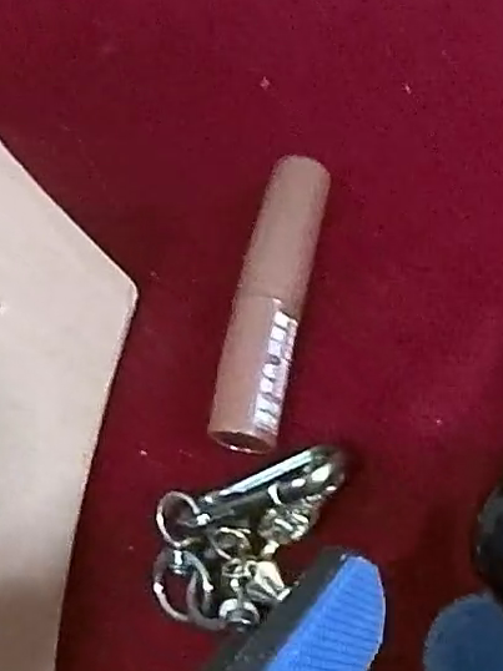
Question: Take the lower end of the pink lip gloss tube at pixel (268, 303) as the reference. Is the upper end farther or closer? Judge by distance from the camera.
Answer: farther

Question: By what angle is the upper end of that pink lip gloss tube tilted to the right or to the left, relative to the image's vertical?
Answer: 13 degrees right

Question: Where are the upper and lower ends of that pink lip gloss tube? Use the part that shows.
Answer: (308, 158) and (238, 450)

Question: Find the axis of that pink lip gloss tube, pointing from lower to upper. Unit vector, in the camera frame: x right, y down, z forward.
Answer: x=0.22, y=-0.91, z=0.36

